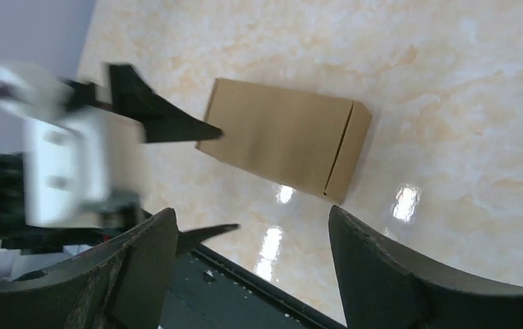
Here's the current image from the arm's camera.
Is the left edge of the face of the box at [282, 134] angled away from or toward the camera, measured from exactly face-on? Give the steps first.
Normal (right, down, forward): [-0.55, -0.11, -0.83]
Result: Away.
